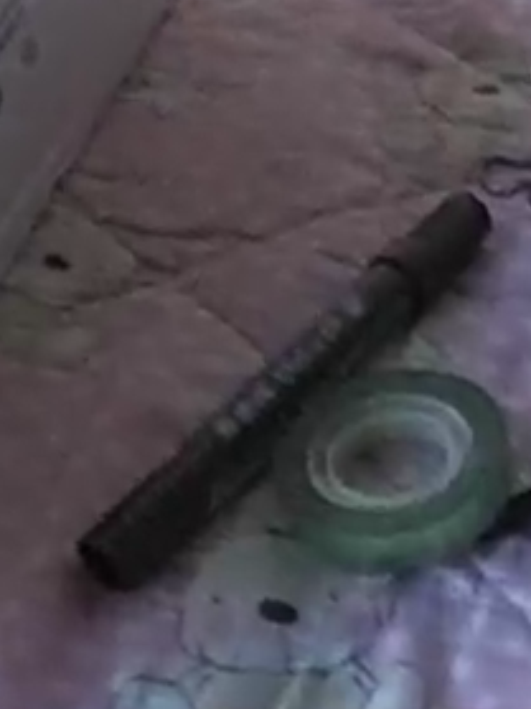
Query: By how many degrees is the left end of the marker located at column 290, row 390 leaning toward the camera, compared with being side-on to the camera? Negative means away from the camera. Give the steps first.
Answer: Ends: left column 95, row 578; right column 483, row 201
Axis, right to left (right, down, forward): (-0.62, 0.58, -0.54)
Result: 33
